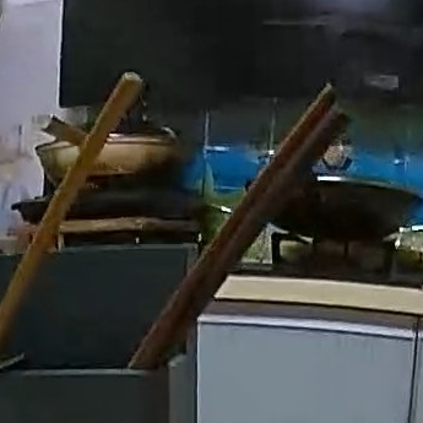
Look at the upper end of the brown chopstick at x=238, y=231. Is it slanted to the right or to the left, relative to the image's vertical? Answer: Right.
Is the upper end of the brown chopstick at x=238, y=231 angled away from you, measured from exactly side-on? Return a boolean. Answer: False
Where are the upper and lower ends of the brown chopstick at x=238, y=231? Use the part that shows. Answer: x=343, y=95 and x=141, y=374
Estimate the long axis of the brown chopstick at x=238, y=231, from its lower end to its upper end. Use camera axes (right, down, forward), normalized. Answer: x=0.54, y=-0.83, z=-0.17
